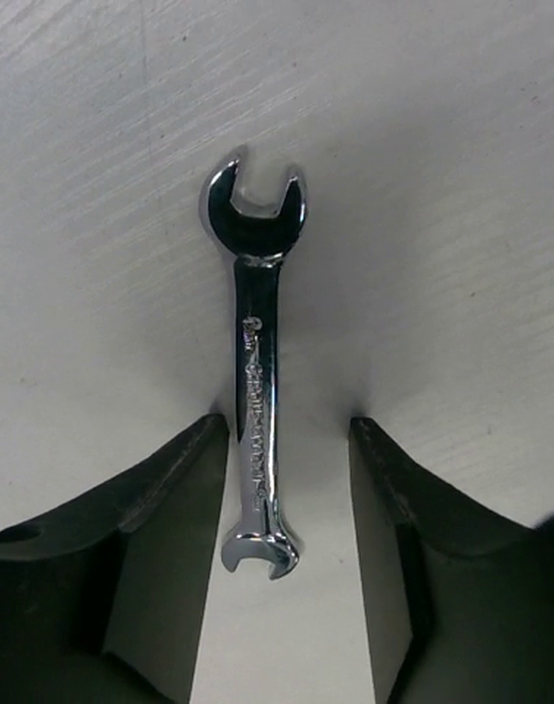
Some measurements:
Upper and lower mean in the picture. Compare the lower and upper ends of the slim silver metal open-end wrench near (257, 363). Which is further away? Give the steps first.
Ends: upper (258, 149); lower (257, 579)
Axis, lower to upper (right, down, forward): [0.02, -0.79, -0.61]
Result: lower

